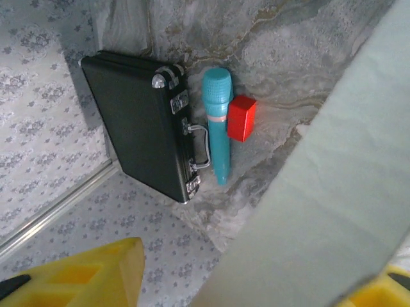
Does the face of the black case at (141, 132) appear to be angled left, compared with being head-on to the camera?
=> Yes.
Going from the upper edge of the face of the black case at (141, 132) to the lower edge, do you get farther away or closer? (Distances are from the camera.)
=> Farther away.
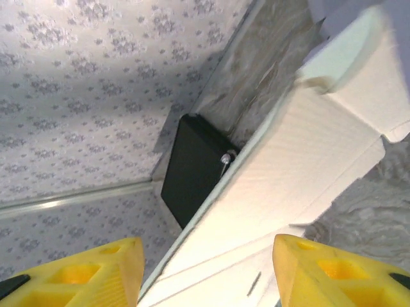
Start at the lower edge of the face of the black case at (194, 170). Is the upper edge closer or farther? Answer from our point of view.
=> Closer.
